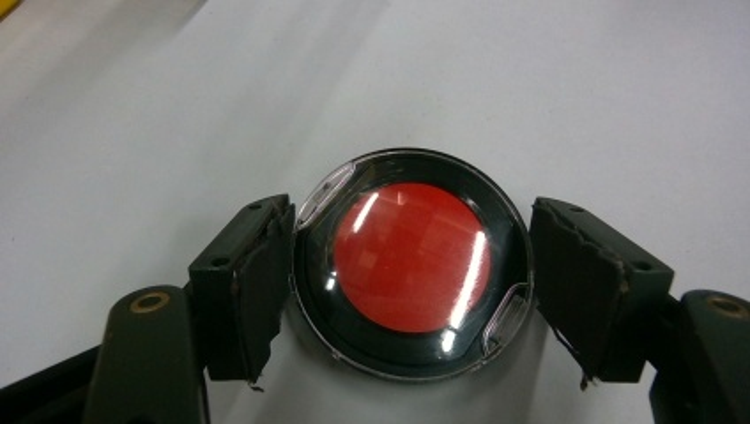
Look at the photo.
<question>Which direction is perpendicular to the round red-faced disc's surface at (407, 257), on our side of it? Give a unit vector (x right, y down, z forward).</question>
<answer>x=0.01, y=-0.36, z=-0.93</answer>
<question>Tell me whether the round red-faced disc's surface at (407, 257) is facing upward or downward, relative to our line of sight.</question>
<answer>upward</answer>
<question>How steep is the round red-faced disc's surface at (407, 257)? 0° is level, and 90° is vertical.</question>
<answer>3°</answer>
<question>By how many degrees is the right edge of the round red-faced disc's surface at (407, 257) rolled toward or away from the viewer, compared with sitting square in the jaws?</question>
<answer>1° away from the viewer</answer>
